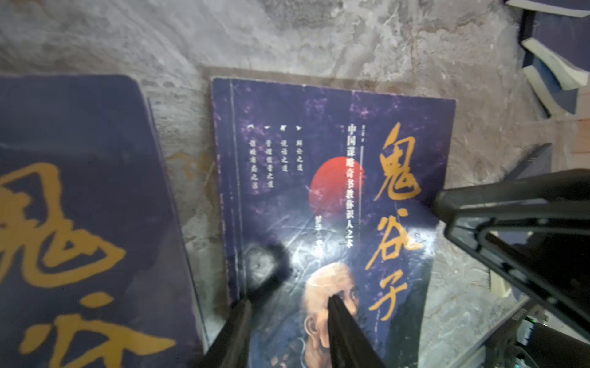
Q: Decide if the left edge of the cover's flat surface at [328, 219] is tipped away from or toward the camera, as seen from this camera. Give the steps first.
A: Normal (right, down, forward): x=0.44, y=0.11, z=-0.89
Result: Toward the camera.
